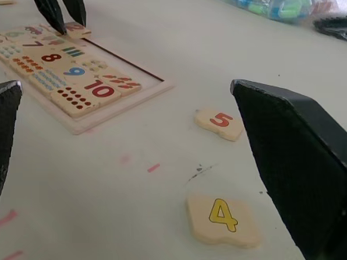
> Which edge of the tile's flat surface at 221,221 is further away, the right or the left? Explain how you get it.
Normal (right, down, forward): (0.23, -0.78, -0.58)
Result: right
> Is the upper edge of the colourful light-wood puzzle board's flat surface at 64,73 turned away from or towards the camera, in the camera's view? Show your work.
Normal (right, down, forward): (0.23, -0.77, -0.59)
Result: away
